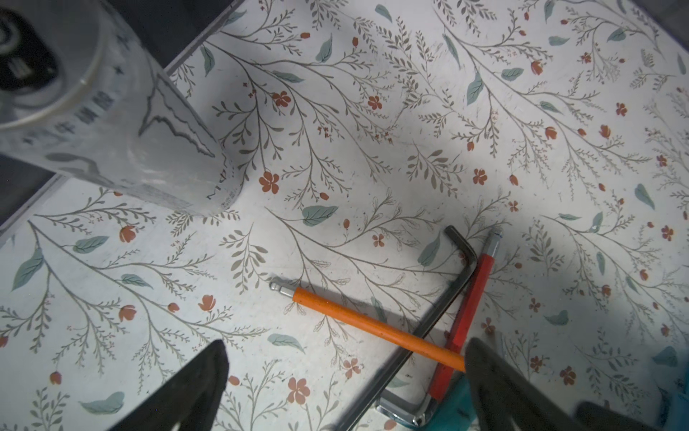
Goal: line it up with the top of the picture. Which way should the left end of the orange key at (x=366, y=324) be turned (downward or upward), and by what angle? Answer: turn it 23 degrees downward
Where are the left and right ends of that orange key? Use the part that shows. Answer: (x=282, y=288) and (x=465, y=365)
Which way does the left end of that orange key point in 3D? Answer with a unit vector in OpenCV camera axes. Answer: x=-0.93, y=-0.37, z=0.00
